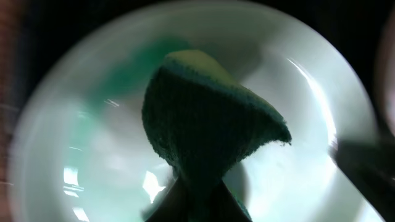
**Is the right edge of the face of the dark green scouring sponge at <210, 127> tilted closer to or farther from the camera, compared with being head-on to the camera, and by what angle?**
Closer by 3°

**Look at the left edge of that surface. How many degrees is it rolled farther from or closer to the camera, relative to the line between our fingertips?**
Farther by 6°

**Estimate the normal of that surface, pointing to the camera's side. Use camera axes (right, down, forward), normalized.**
[-0.12, 0.06, -0.99]

